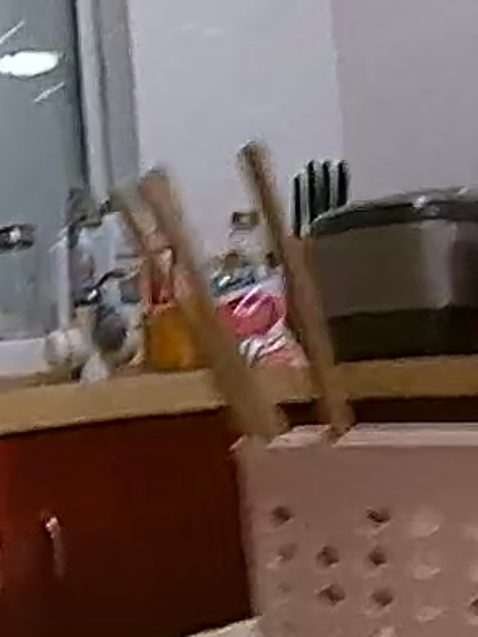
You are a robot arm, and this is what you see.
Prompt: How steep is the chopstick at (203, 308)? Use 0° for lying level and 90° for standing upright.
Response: 73°

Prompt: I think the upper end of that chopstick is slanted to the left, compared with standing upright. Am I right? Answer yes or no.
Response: yes

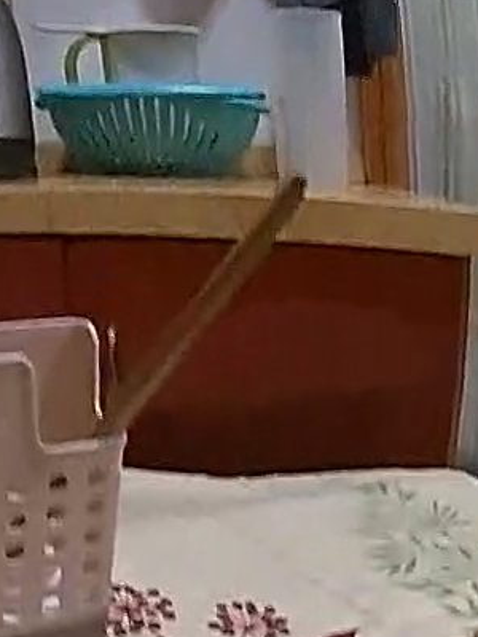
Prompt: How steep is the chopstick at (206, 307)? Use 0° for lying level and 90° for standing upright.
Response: 53°

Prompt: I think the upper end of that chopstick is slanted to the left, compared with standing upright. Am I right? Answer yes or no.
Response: no

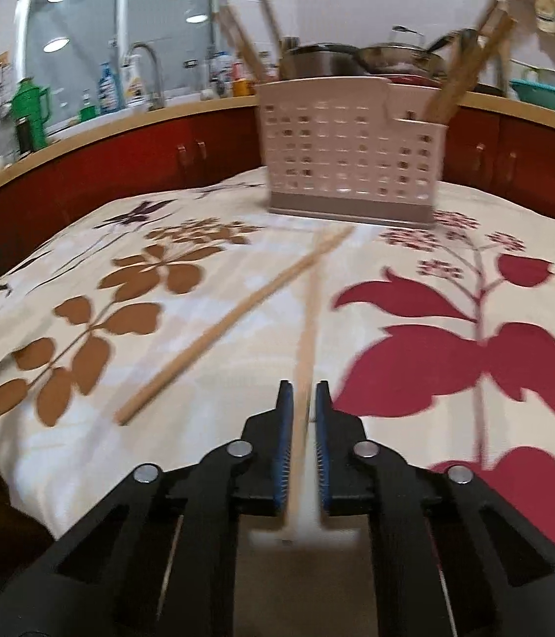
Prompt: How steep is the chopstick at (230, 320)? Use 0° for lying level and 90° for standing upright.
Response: 1°

